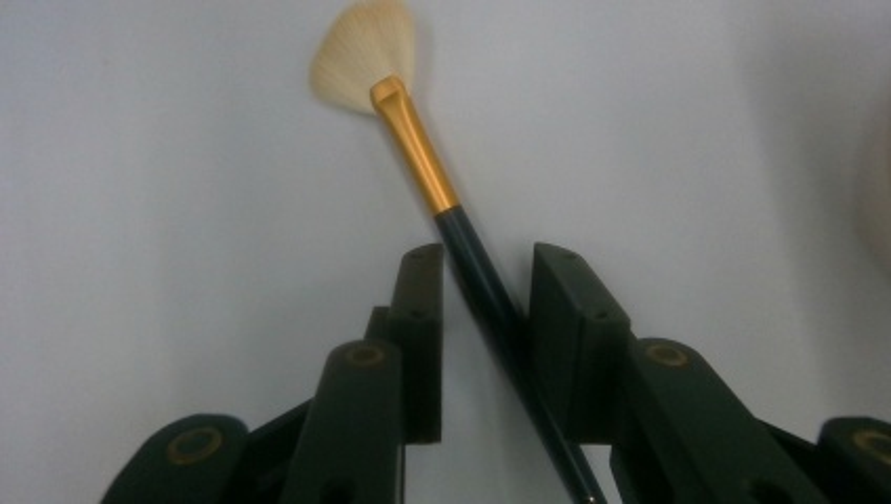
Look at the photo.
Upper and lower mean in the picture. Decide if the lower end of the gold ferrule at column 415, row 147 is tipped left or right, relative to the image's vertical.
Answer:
Right
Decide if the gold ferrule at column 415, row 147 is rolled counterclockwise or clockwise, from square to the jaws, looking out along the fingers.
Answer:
Counterclockwise
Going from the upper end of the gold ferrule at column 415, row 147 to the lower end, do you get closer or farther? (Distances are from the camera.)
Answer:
Closer
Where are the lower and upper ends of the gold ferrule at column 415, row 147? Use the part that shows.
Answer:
column 446, row 209 and column 382, row 80
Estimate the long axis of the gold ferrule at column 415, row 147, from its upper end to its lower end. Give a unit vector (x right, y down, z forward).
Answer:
[0.44, 0.89, -0.10]
